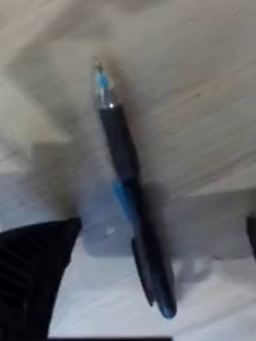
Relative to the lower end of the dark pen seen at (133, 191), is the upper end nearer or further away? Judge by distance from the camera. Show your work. Ends: upper (98, 61); lower (168, 319)
Axis, lower to upper (right, down, forward): [-0.23, -0.87, -0.43]
Result: nearer
